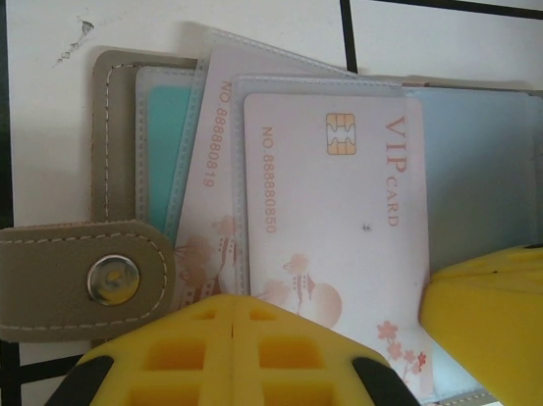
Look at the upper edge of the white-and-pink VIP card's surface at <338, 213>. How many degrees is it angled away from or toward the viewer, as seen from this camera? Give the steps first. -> Normal (right, down, forward): (0.40, -0.05, -0.92)
Result: away from the viewer by 2 deg
